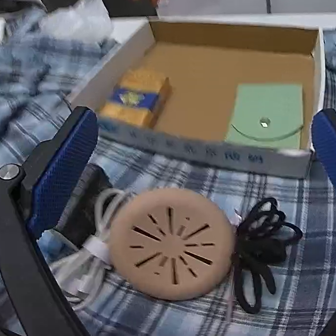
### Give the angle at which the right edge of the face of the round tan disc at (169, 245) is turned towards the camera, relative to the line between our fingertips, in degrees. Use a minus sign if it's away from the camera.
-5

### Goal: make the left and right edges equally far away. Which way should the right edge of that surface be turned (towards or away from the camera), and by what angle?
0 degrees

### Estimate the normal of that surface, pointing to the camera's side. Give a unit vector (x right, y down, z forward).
x=-0.01, y=-0.08, z=-1.00

